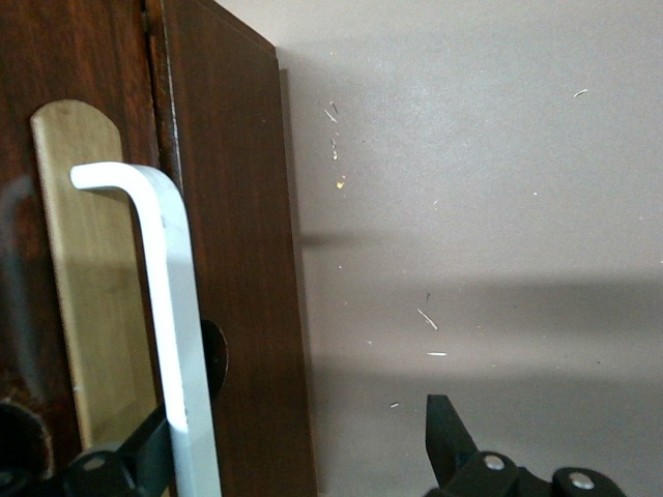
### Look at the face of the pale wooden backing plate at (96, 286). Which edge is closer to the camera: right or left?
Left

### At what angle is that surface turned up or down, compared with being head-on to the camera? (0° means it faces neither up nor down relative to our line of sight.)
0 degrees

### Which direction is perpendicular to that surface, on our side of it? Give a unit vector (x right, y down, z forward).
[0.91, -0.05, -0.41]

